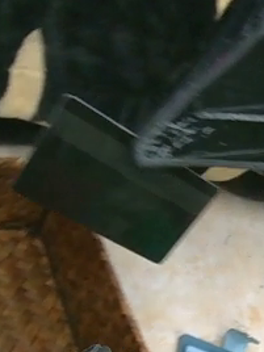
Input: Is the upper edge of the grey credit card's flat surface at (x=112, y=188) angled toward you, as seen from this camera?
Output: Yes.
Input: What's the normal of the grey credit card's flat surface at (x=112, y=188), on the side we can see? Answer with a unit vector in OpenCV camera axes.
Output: (0.10, 0.42, -0.90)
